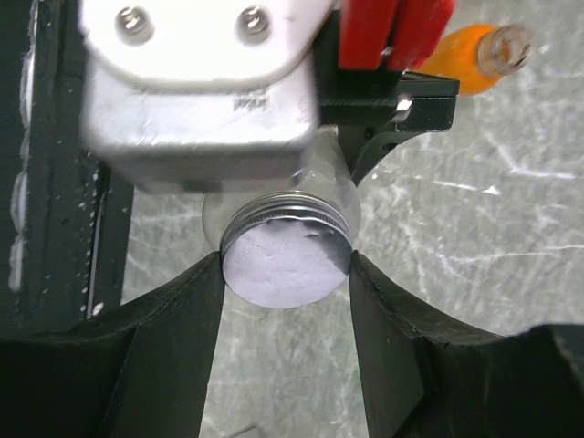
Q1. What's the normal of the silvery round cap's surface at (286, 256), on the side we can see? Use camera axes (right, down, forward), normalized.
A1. x=0.10, y=0.58, z=-0.81

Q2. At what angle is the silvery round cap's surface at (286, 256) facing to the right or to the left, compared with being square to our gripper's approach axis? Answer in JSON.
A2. {"direction": "right", "degrees": 8}

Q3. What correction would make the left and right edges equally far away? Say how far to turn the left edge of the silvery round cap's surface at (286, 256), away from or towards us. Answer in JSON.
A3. {"turn": "away", "degrees": 7}

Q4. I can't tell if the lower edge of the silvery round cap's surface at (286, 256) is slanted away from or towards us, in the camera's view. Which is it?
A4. away

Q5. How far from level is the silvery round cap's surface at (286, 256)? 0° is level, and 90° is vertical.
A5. 24 degrees

